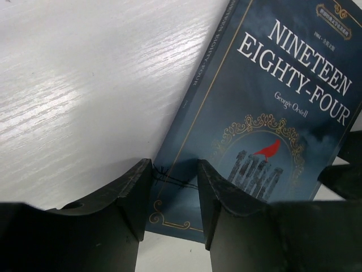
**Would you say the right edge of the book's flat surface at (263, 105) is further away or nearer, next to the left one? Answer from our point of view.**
Further away.

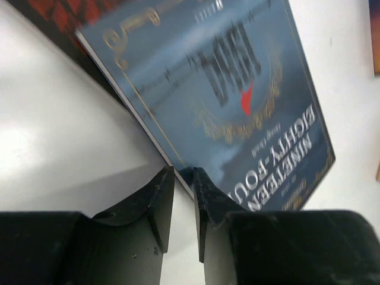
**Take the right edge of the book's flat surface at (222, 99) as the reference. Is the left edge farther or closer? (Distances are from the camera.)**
Closer.

